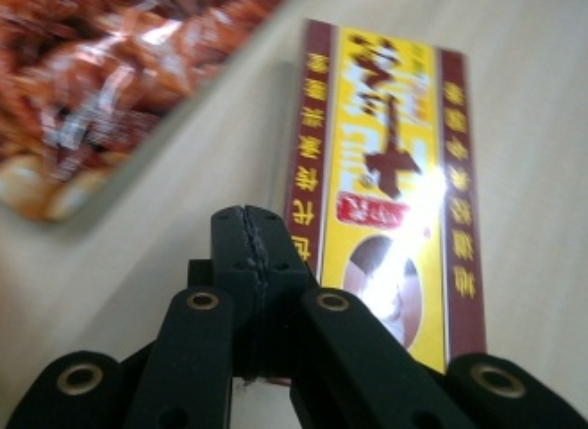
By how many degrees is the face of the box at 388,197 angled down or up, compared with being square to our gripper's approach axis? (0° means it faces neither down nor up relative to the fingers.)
Up by 35°
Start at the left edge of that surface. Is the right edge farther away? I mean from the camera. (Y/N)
Y
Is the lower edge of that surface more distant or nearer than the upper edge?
Nearer
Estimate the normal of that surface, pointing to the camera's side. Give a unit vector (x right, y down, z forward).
(0.26, -0.30, -0.92)
